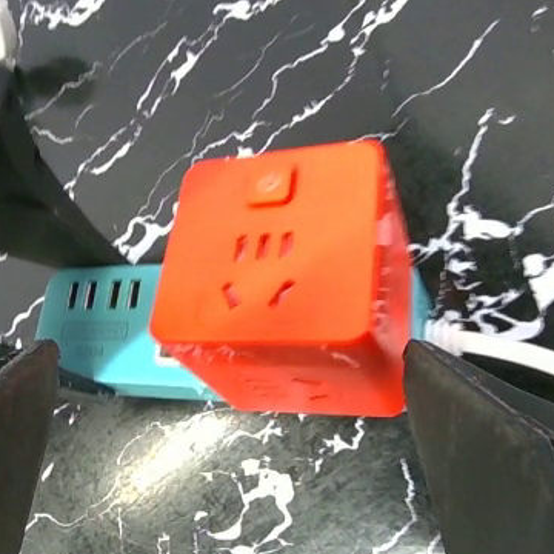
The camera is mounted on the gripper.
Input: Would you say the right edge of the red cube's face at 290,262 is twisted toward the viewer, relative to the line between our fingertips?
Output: Yes
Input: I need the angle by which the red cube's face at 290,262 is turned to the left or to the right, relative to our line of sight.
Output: 20° to the left
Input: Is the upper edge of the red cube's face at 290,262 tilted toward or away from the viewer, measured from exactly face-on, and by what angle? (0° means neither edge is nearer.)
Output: 22° away from the viewer
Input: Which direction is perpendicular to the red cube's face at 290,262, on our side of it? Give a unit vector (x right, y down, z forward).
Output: [-0.34, -0.33, -0.88]
